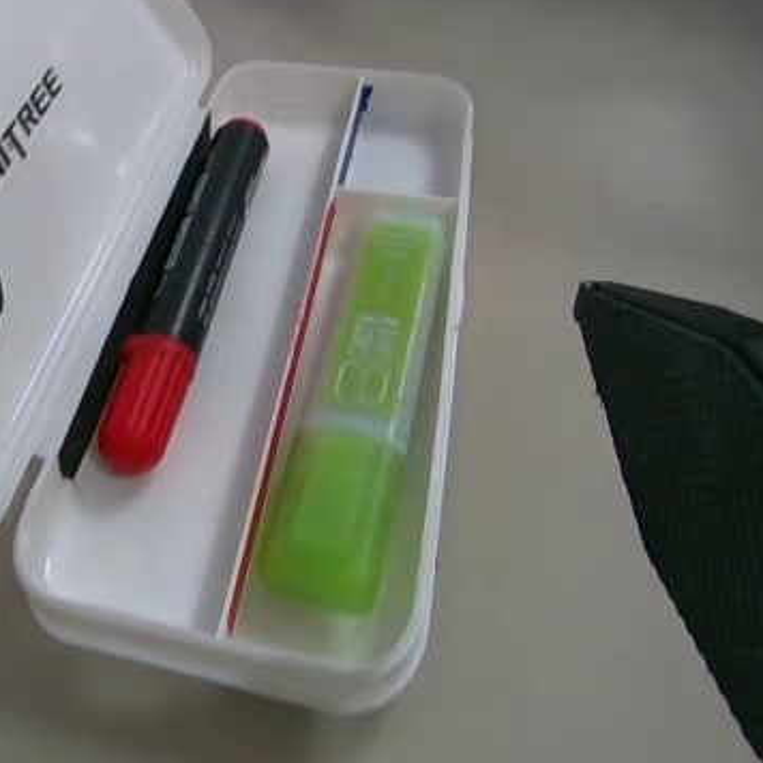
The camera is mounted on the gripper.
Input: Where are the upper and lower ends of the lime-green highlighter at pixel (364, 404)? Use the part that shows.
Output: (412, 213) and (312, 604)
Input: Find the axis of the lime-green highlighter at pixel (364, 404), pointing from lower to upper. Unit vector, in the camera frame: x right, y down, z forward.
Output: [0.20, -0.80, 0.57]
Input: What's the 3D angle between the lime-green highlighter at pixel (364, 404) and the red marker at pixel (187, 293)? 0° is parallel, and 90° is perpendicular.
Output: 4 degrees.
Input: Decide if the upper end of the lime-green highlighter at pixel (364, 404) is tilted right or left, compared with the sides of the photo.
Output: Right.
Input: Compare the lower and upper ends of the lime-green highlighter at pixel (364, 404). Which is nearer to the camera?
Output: The lower end.
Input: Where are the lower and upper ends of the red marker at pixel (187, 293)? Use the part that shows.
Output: (122, 472) and (250, 119)
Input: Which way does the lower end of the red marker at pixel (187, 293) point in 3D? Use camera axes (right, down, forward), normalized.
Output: [-0.13, 0.82, -0.56]
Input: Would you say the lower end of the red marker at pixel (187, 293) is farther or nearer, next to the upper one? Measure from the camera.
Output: Nearer.
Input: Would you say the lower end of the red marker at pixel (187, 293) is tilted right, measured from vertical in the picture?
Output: No.
